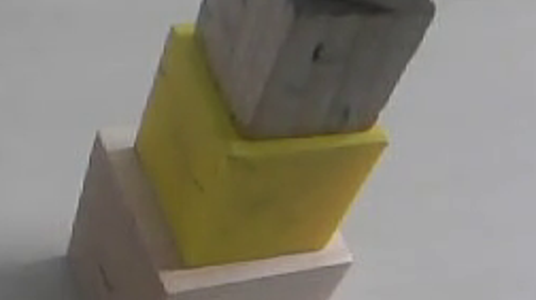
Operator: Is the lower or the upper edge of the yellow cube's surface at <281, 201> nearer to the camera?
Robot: The upper edge
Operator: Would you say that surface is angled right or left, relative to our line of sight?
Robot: Right
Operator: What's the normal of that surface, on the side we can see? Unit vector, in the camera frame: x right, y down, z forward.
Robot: (0.37, 0.71, -0.60)
